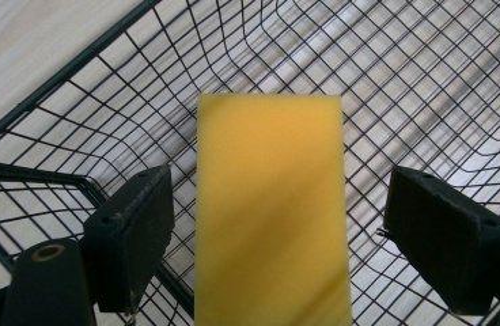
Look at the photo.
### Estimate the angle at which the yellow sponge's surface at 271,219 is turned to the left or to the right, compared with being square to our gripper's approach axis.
right by 2 degrees

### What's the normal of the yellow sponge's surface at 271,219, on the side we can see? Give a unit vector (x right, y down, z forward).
(0.02, -0.14, -0.99)

